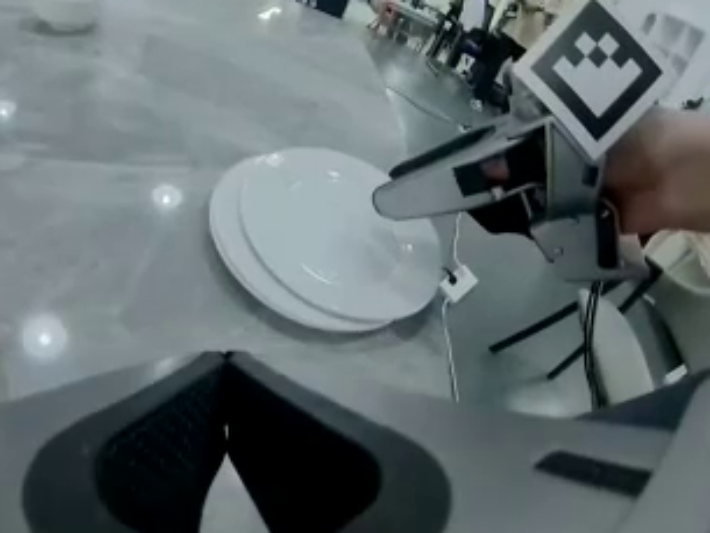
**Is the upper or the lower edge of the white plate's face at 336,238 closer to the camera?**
lower

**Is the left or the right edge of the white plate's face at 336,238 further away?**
right

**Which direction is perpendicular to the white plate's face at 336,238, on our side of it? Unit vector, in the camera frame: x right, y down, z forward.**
(0.49, -0.52, -0.70)

